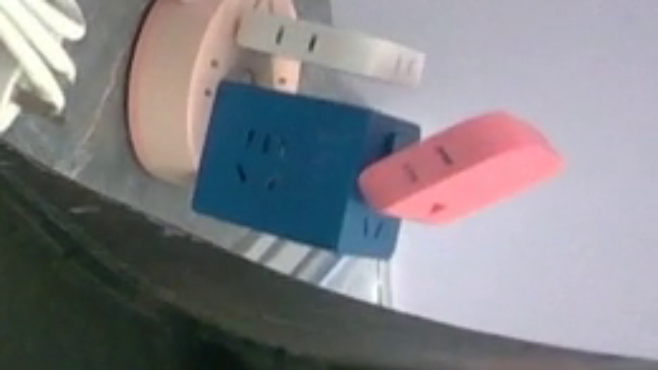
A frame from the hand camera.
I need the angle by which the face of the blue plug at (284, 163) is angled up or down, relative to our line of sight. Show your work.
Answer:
Normal (right, down, forward): (-0.36, -0.04, -0.93)
Result: Up by 3°.
